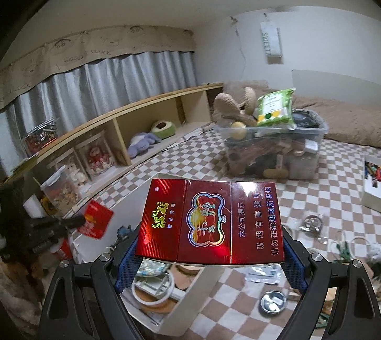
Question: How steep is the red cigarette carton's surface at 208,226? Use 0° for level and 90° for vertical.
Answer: 24 degrees

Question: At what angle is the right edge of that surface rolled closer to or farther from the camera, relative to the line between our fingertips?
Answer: 1 degree closer

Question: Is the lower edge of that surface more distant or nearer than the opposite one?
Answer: nearer

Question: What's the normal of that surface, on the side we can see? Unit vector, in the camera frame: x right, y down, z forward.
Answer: [-0.12, -0.59, -0.80]

